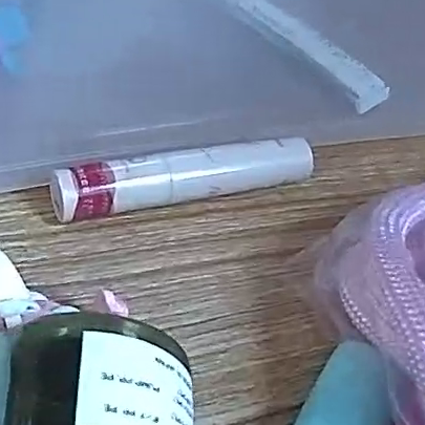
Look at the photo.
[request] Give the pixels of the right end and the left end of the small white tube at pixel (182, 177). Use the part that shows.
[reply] (312, 156) and (52, 200)
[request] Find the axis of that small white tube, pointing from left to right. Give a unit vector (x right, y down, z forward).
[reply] [0.88, -0.17, 0.45]
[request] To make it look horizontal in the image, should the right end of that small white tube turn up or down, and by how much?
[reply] Turn it 10° down.
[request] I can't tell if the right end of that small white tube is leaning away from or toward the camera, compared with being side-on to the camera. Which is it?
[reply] Away.
